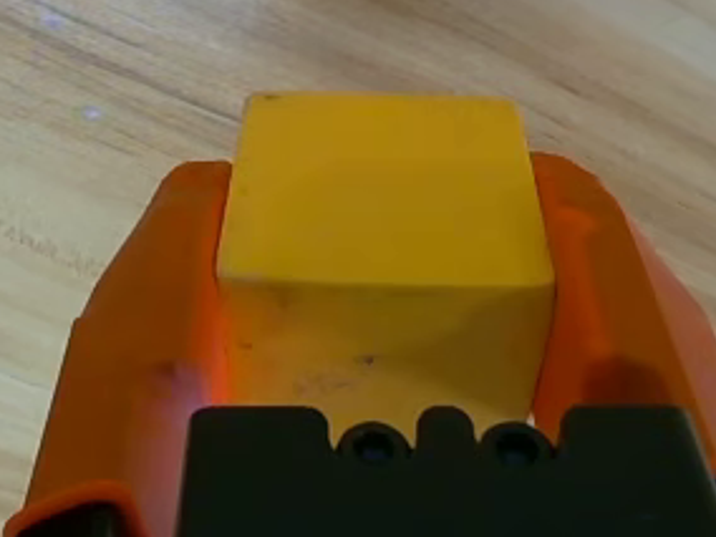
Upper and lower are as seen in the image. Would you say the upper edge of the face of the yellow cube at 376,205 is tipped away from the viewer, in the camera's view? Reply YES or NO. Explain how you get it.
Normal (right, down, forward): [-0.01, -0.64, -0.77]
Result: YES
